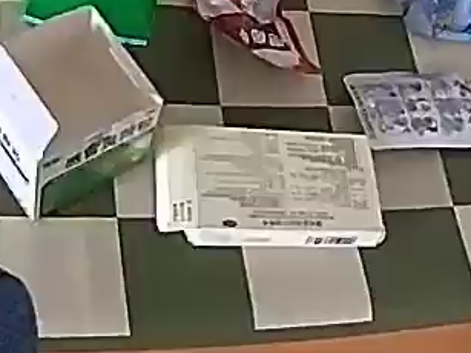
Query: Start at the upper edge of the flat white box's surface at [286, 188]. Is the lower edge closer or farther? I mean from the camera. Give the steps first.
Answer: Normal (right, down, forward): x=0.24, y=-0.40, z=-0.89
Result: closer
